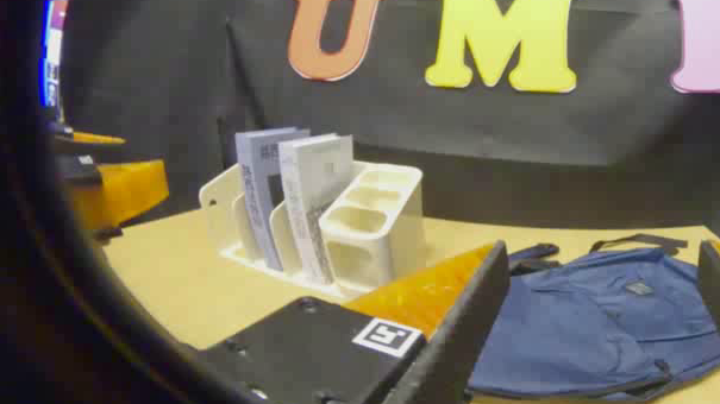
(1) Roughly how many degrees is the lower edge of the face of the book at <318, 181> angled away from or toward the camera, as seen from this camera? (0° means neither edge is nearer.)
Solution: 7° away.
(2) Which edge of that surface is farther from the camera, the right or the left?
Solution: Right.
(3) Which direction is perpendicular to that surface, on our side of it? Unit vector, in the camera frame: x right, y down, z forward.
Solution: (0.90, 0.07, -0.44)
